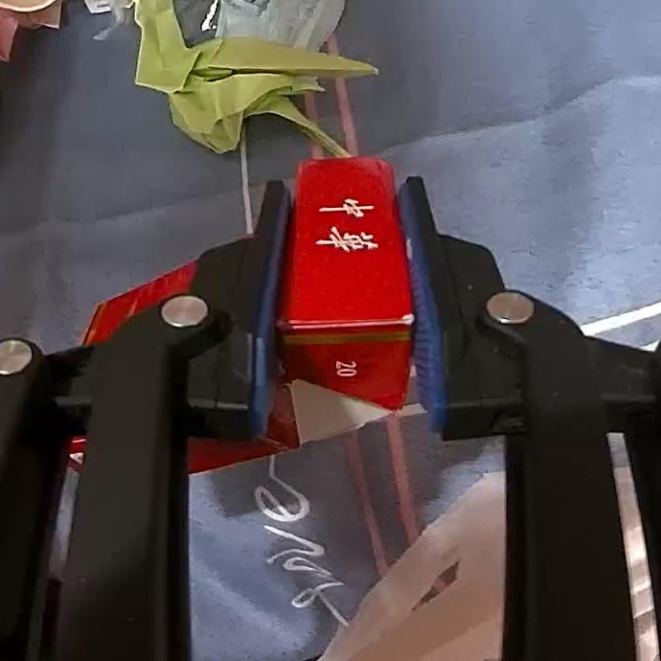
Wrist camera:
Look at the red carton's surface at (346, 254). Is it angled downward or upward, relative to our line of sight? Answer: Up.
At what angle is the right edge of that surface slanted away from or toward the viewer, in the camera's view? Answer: Toward by 1 deg.
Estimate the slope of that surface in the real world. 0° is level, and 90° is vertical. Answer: 28 deg.
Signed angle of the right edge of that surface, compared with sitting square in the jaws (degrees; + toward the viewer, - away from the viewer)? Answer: 1
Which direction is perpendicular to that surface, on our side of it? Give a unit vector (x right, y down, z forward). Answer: (-0.03, -0.61, -0.79)
